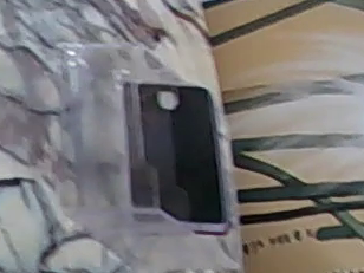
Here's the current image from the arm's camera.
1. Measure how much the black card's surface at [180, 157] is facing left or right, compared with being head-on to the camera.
Right by 18°
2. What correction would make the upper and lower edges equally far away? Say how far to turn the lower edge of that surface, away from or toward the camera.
Turn it away from the camera by 26°
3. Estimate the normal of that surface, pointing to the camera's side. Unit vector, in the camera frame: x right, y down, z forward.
[0.27, -0.44, -0.85]
